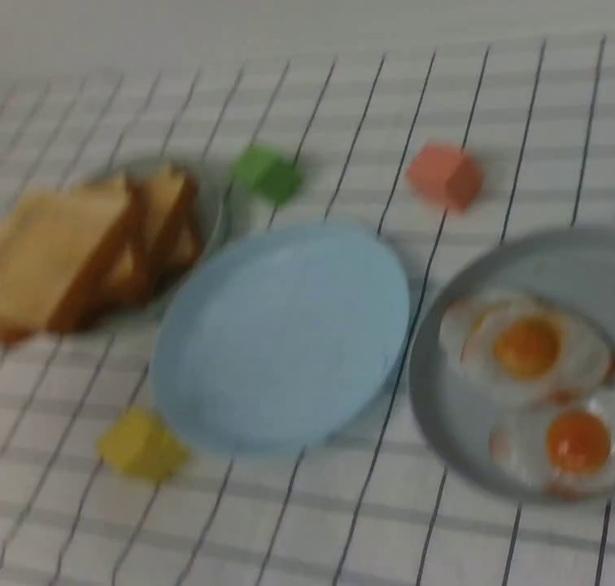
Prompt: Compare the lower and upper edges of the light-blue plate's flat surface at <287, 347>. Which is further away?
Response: Upper

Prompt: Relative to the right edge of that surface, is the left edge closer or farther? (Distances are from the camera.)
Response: Farther

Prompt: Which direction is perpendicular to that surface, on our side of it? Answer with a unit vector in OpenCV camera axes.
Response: (-0.48, -0.48, -0.73)

